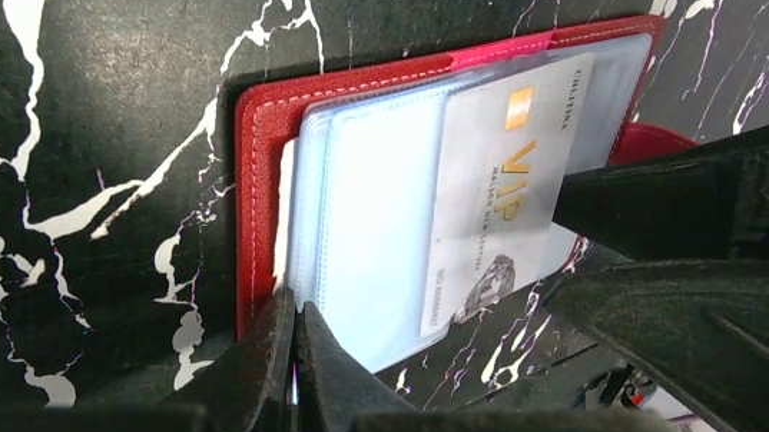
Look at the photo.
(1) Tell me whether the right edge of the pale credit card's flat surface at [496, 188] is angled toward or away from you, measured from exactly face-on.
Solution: Away from me
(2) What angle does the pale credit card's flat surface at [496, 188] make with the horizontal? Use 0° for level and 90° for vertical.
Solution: 2°
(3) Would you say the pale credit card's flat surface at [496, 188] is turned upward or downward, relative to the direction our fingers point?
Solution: Upward
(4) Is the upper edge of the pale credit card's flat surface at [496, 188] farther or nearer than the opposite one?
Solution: Nearer
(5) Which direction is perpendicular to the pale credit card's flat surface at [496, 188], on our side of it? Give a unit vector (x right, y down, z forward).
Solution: (0.65, 0.45, -0.62)
